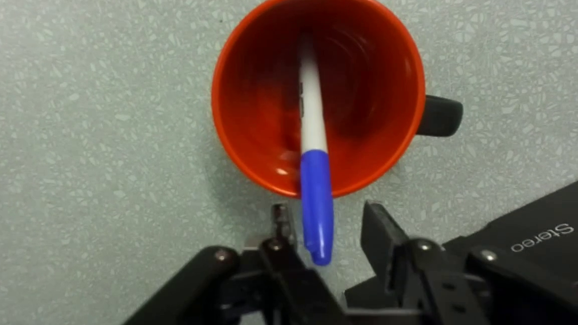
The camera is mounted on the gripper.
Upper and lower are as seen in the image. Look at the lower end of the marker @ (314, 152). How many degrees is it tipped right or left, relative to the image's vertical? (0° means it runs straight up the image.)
right by 3 degrees
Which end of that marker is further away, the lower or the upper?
upper
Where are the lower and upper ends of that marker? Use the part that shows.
(320, 265) and (307, 34)
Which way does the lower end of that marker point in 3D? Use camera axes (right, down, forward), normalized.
x=0.01, y=0.82, z=-0.57
